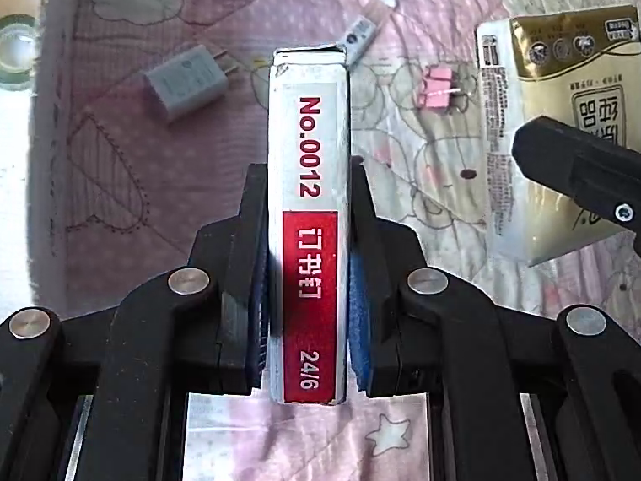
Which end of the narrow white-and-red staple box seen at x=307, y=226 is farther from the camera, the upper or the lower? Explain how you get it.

Ends: lower x=305, y=403; upper x=309, y=47
Axis, upper to lower (right, down, forward): x=-0.01, y=0.96, z=0.27
Result: The lower end.

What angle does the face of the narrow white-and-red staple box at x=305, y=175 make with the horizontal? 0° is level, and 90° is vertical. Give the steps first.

Normal (right, down, forward): x=0.02, y=0.23, z=-0.97
Up: x=0.33, y=-0.16, z=-0.93
Result: 29°.

